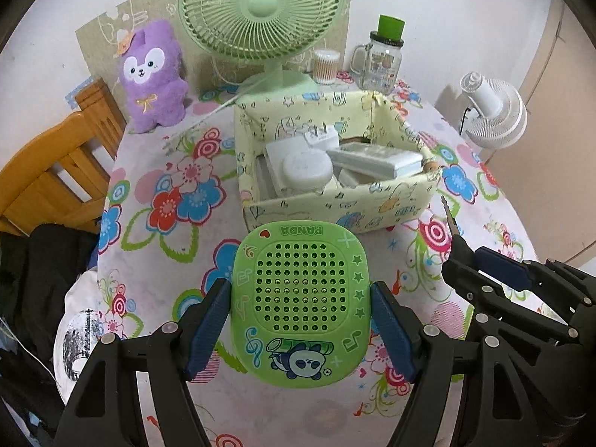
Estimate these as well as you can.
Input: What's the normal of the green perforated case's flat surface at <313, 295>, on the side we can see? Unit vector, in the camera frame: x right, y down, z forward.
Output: (-0.02, -0.40, -0.92)
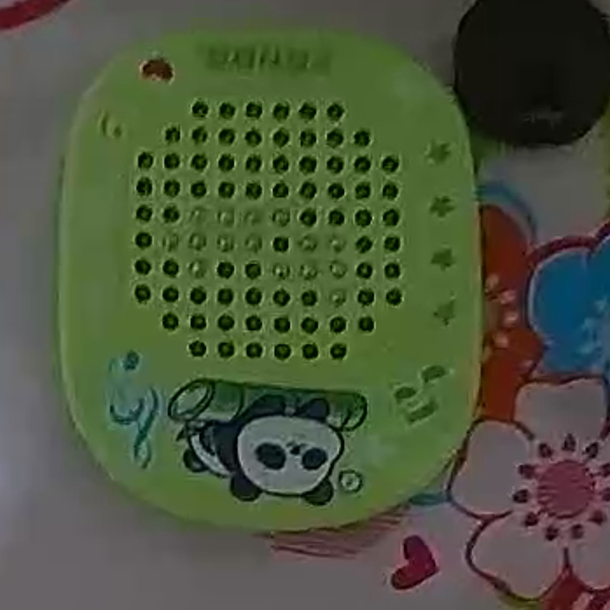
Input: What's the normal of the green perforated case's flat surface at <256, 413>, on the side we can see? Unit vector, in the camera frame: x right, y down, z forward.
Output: (-0.01, 0.02, -1.00)
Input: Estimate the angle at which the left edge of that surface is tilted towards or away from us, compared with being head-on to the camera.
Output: Away by 3°.
